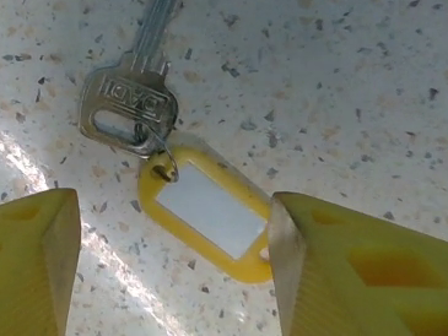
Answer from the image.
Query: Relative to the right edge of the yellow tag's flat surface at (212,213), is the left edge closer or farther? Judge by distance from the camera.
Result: closer
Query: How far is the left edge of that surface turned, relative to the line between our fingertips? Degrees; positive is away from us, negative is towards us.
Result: -6
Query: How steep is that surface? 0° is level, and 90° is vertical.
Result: 4 degrees
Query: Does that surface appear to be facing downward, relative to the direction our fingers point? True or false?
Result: false
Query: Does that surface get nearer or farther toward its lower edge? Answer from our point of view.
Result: farther
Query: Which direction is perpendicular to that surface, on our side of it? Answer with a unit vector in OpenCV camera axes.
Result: x=0.20, y=0.38, z=-0.90
